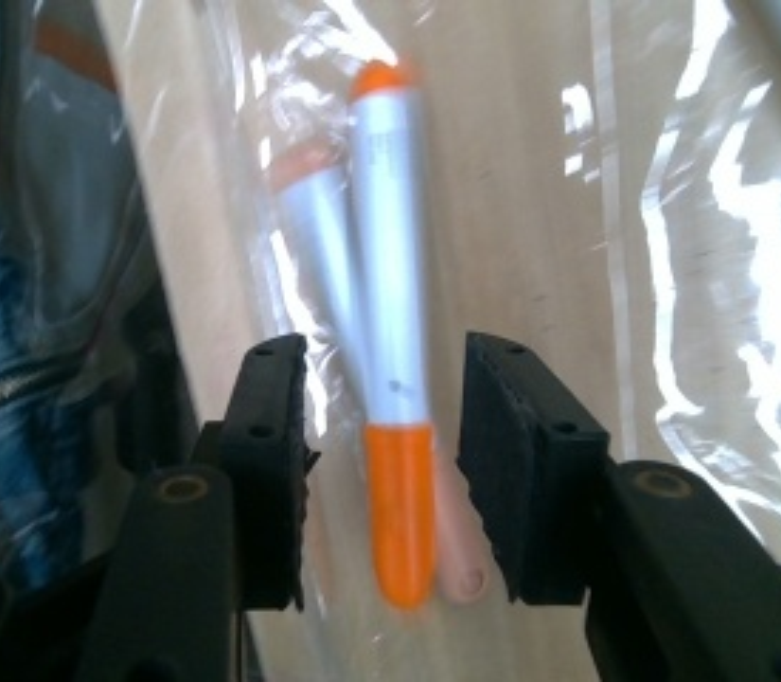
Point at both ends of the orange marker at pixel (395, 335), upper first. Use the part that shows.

(383, 62) and (405, 606)

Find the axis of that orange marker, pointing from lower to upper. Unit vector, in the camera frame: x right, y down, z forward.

(-0.04, -1.00, -0.08)

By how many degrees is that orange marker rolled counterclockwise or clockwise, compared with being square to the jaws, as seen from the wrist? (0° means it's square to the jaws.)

3° counterclockwise

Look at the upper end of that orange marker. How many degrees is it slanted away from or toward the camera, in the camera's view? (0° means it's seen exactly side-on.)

5° toward

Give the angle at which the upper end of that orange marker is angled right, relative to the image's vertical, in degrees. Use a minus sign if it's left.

-2

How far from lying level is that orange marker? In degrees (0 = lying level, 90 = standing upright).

6°

